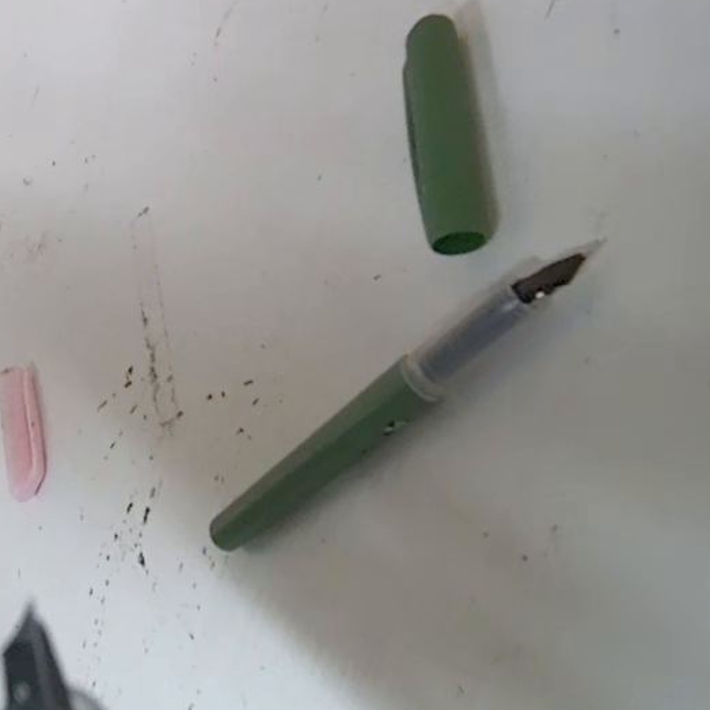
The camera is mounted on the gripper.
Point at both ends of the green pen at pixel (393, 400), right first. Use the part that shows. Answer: (590, 237) and (215, 546)
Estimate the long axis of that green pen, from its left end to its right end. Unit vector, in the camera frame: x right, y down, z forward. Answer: [0.65, -0.58, -0.48]
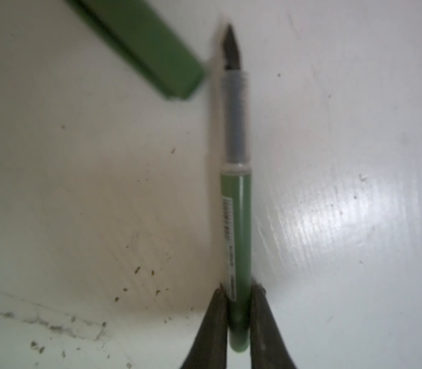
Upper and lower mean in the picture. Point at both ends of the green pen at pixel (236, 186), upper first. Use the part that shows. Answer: (233, 25) and (240, 351)
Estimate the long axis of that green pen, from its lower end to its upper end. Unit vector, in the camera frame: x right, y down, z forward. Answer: [-0.05, -0.97, -0.22]
